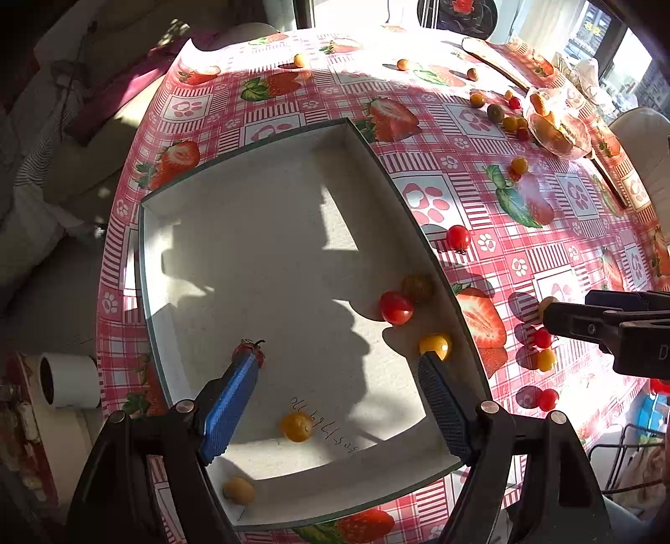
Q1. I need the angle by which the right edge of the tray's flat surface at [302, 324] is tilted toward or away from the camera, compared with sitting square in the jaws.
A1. 1° toward the camera

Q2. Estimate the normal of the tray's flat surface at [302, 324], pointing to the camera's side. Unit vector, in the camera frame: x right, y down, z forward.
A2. x=-0.02, y=-0.31, z=-0.95

